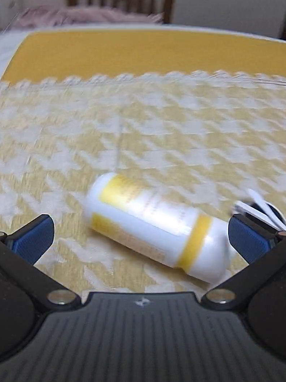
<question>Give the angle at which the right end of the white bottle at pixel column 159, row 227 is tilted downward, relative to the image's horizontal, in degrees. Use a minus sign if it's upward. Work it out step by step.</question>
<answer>Ends: right column 231, row 259; left column 88, row 192
Result: 25</answer>
